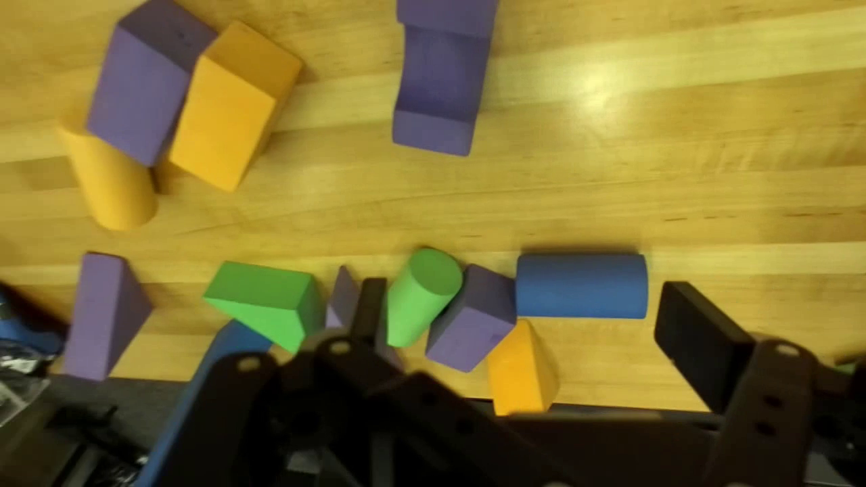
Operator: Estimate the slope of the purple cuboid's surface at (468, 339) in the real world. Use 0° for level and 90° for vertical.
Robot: 5°
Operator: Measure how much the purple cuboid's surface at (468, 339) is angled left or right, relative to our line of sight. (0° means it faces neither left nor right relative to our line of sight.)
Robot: 6° left
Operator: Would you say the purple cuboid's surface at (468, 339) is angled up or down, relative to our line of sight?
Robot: down
